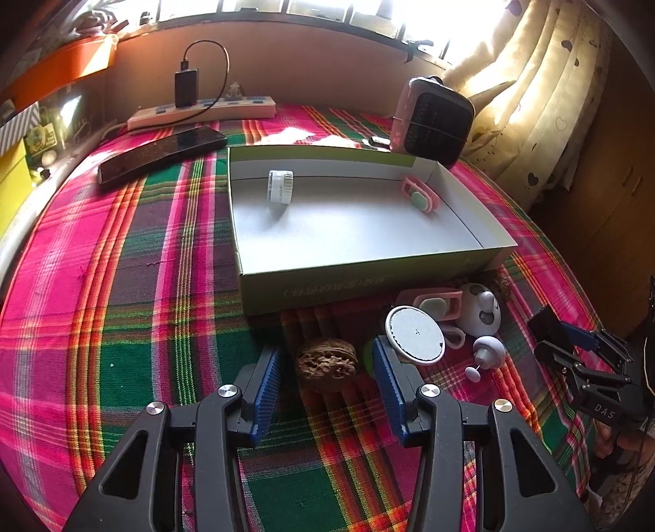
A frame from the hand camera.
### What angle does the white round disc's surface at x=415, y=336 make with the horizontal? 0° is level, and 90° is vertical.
2°

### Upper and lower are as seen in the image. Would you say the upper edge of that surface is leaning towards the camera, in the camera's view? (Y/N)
N

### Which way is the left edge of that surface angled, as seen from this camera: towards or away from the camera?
towards

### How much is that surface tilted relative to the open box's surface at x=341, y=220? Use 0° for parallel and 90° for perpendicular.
3°

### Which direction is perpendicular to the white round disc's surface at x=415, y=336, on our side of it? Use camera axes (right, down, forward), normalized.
x=0.21, y=-0.68, z=-0.71

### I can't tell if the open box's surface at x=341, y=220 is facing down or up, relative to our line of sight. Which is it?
up

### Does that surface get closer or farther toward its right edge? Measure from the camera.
farther

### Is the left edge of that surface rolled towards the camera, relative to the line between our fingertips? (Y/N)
Y

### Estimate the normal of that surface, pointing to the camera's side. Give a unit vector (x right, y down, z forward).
x=0.21, y=-0.64, z=-0.74

